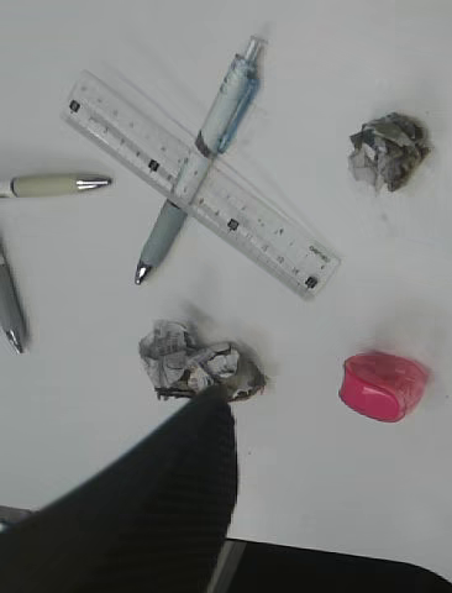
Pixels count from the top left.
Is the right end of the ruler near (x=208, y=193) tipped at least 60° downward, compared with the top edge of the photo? No
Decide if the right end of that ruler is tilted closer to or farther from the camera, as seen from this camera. Closer
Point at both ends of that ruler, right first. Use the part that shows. (x=327, y=280) and (x=67, y=92)
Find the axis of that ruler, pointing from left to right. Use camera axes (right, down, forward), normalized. x=0.78, y=0.59, z=-0.19
